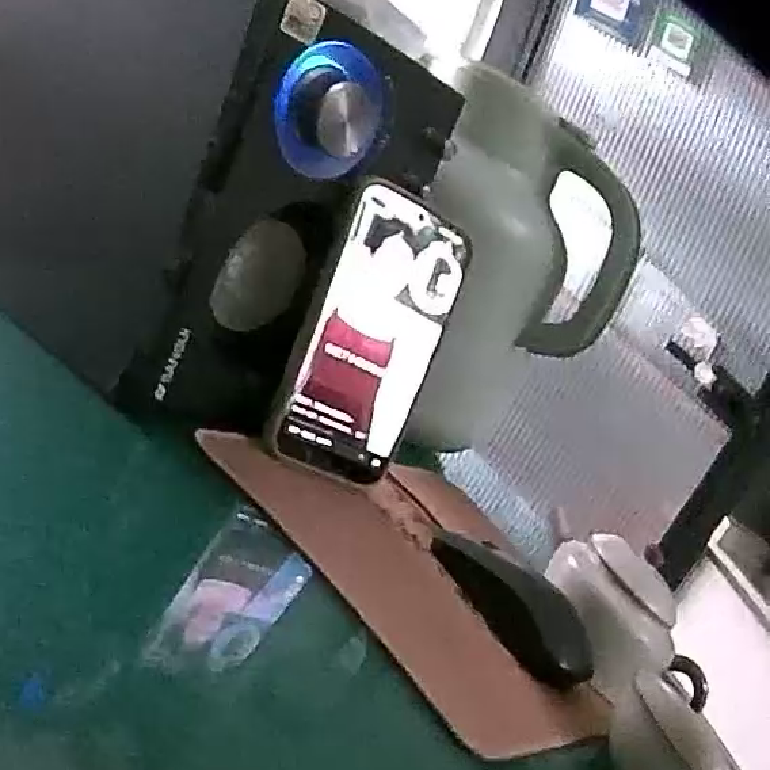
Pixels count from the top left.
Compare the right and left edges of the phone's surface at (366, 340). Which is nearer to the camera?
Left.
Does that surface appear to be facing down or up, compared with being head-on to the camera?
Down.
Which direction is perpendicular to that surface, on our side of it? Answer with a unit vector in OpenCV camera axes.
[0.56, 0.39, -0.73]
